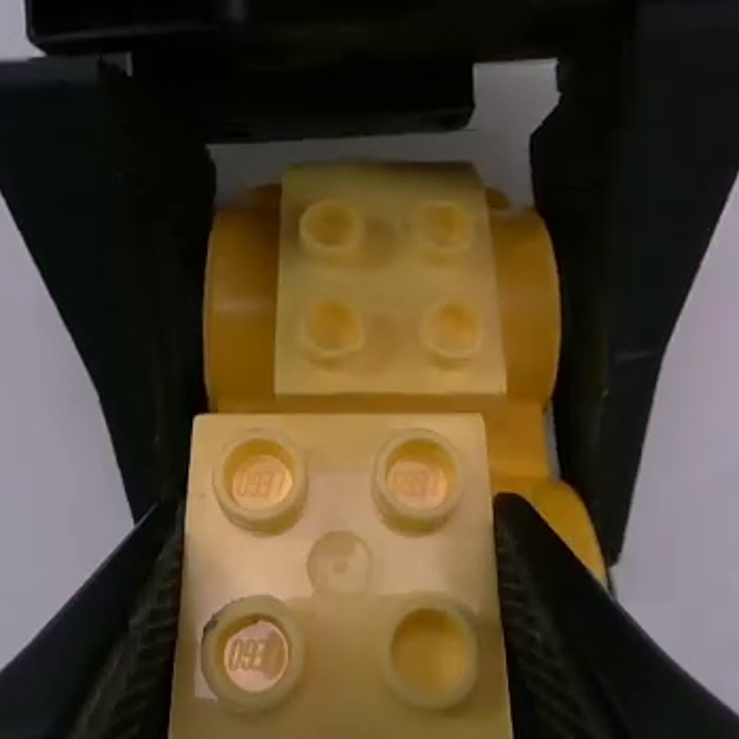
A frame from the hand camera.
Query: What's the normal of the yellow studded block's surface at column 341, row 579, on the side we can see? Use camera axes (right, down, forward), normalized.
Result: [0.02, -0.30, -0.95]
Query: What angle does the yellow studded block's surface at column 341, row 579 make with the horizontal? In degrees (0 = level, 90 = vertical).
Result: 5 degrees
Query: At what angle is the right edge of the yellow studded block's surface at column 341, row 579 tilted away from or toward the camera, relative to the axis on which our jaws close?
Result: 0 degrees
